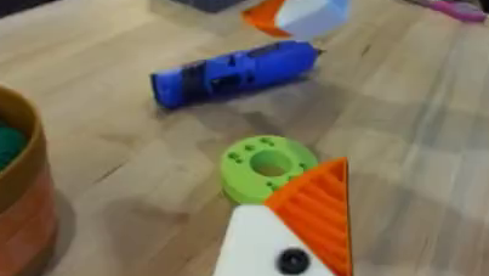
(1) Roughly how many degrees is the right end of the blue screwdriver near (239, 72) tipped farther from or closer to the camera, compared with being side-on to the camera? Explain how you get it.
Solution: Ends: right (320, 53); left (153, 93)
Axis, left to right (right, down, forward): [0.89, -0.31, 0.34]
Result: 23 deg farther
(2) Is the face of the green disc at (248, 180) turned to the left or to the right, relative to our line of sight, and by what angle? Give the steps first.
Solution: Normal (right, down, forward): [0.00, -0.80, -0.60]
Result: 0 deg
